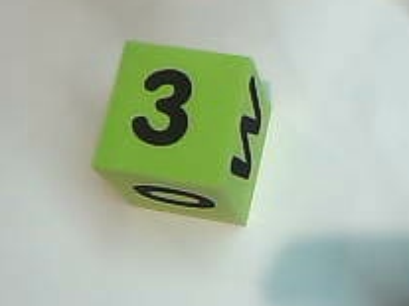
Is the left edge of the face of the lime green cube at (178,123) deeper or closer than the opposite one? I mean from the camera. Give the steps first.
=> Normal (right, down, forward): (-0.20, -0.33, -0.92)
Result: deeper
